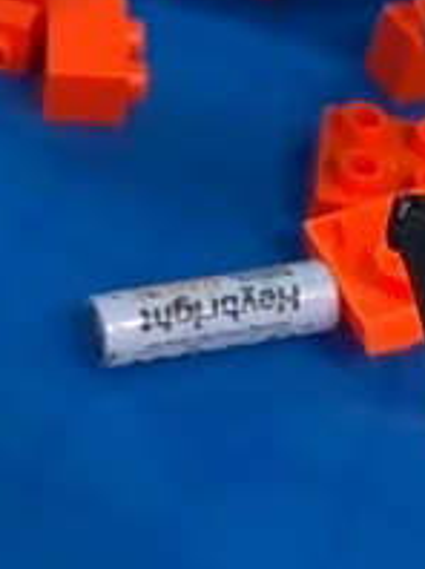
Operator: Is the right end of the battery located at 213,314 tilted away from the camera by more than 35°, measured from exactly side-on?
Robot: no
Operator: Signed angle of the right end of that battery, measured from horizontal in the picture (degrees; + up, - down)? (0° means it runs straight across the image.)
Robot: 10
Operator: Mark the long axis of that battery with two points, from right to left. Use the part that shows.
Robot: 337,290 and 94,336
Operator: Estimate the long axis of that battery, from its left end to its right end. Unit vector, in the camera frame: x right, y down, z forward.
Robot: x=0.91, y=-0.18, z=0.37
